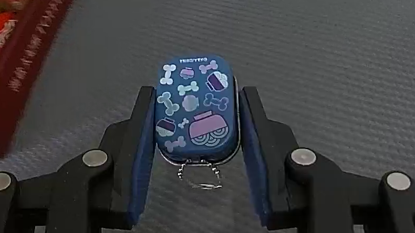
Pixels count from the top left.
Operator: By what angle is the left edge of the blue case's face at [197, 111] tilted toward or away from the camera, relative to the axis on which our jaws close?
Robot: 6 degrees away from the camera.
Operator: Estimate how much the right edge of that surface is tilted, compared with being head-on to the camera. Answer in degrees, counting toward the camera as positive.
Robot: 6
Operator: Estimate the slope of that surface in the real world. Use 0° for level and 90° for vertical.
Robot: 8 degrees.
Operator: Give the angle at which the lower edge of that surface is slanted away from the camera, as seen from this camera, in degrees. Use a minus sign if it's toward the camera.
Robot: -21
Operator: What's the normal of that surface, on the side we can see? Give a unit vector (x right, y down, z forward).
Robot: [-0.08, -0.34, -0.94]
